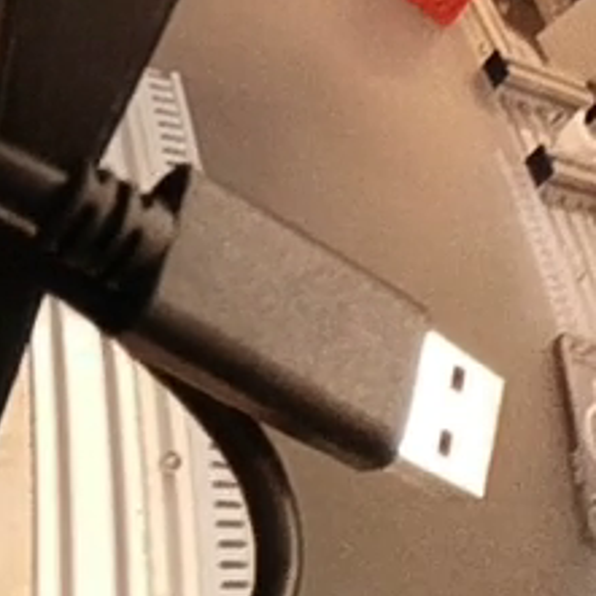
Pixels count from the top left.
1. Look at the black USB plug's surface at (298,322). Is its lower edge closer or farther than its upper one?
Closer
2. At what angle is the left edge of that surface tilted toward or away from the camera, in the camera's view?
40° toward
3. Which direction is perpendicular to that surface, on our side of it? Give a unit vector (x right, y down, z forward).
[0.64, -0.14, -0.76]
